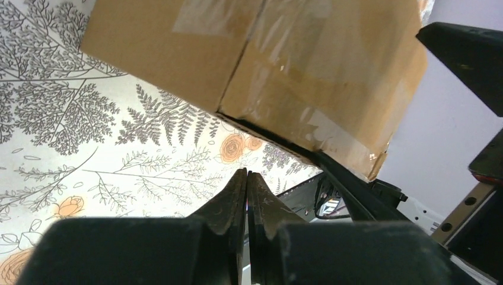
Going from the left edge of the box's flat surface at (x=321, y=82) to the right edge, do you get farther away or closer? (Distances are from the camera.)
farther away
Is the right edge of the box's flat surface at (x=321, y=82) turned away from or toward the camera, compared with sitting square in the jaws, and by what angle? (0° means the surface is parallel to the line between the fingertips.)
42° away from the camera
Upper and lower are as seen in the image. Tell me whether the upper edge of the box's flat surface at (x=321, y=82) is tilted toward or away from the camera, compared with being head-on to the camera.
toward the camera
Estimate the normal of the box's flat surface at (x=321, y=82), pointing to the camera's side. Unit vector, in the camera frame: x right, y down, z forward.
(0.66, 0.37, -0.65)
